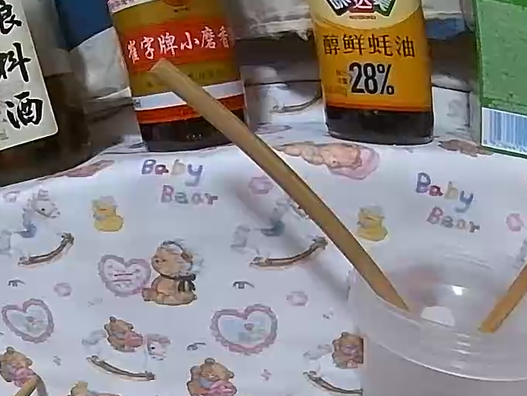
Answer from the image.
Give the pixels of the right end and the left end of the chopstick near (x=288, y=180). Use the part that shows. (x=405, y=313) and (x=155, y=65)
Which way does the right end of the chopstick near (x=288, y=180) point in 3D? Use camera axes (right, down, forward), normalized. x=0.70, y=0.69, z=0.17
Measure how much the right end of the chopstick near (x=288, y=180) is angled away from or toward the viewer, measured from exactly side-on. away by 12°
